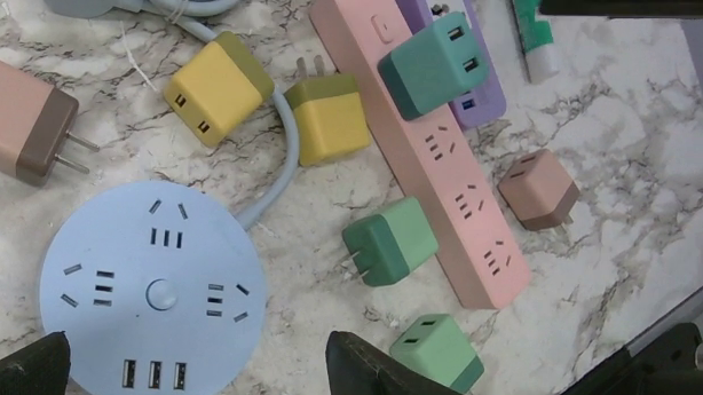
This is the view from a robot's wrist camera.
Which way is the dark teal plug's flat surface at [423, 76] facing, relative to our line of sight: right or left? left
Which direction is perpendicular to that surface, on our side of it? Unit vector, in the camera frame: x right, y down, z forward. [-0.64, 0.42, -0.65]
